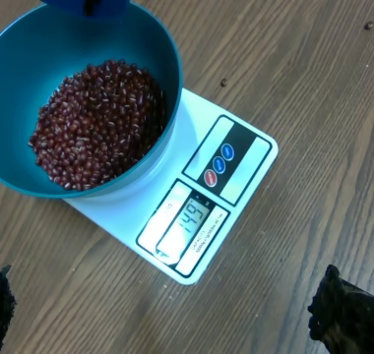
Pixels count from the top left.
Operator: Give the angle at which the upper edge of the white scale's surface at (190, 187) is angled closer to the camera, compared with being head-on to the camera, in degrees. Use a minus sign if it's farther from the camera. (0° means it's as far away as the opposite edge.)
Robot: -12
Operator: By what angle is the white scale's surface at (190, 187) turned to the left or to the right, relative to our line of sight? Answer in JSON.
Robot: {"direction": "left", "degrees": 1}
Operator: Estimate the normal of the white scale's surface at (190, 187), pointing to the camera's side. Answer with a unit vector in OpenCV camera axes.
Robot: (-0.03, -0.23, -0.97)
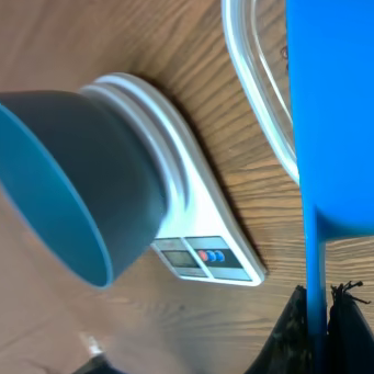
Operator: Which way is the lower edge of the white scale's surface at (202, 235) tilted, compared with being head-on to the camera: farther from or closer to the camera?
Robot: farther
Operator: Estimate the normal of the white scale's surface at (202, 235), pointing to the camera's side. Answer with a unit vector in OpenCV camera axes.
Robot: (-0.71, 0.52, -0.48)
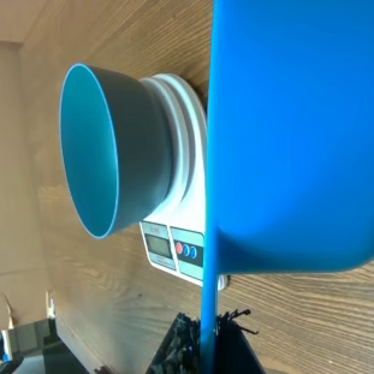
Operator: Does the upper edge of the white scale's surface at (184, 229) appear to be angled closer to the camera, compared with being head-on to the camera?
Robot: yes
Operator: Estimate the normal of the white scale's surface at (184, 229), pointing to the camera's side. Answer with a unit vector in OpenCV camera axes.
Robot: (-0.83, 0.19, -0.52)
